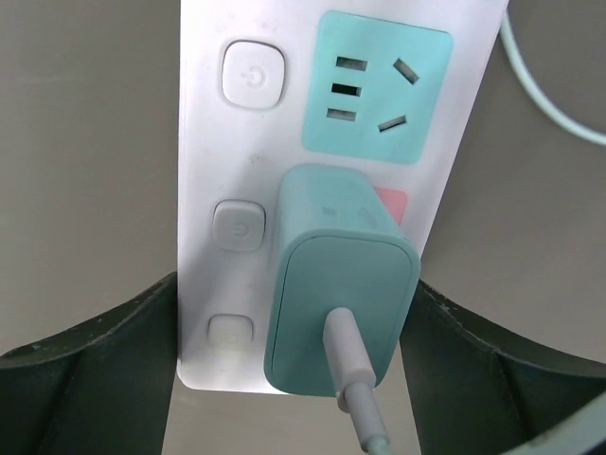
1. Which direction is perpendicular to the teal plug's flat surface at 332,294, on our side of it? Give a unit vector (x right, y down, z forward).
x=0.06, y=0.42, z=-0.90
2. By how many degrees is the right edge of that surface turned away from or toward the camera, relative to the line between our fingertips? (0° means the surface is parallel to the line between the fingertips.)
3 degrees away
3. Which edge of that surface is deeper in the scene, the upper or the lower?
lower
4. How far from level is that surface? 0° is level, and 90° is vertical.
2 degrees
